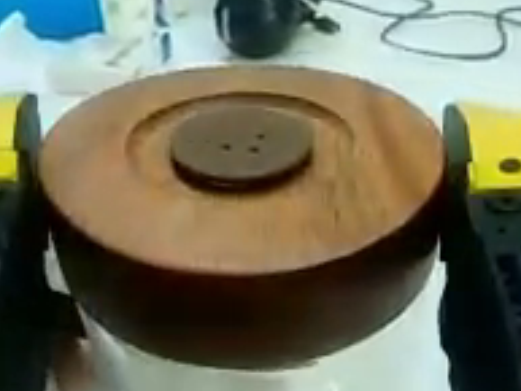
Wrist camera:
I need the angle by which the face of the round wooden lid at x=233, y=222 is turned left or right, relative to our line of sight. Left by 2°.
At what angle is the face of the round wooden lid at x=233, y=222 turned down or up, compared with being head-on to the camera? Up by 45°.
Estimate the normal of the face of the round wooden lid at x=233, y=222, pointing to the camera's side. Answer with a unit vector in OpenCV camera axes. (-0.01, -0.74, -0.67)
